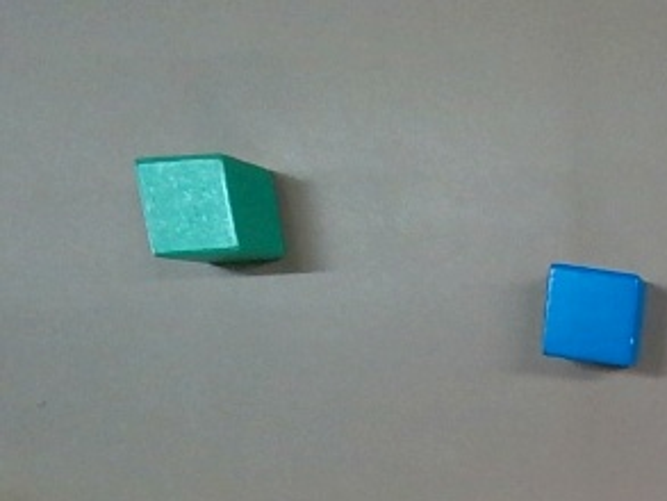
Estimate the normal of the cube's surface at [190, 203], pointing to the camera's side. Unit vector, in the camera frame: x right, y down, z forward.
x=-0.40, y=-0.03, z=-0.92
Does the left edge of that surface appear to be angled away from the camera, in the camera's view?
Yep.
